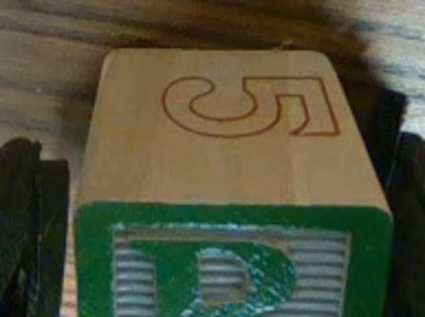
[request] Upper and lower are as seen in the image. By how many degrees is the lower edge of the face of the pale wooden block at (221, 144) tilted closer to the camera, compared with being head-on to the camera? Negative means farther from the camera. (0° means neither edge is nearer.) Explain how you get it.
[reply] Normal (right, down, forward): x=0.04, y=-0.76, z=-0.65
Result: 51
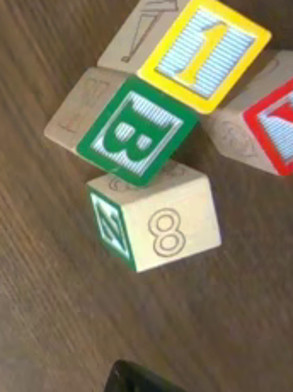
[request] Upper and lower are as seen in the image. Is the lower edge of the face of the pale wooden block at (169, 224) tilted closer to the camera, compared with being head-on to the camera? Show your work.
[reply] Normal (right, down, forward): x=0.46, y=0.32, z=-0.83
Result: no
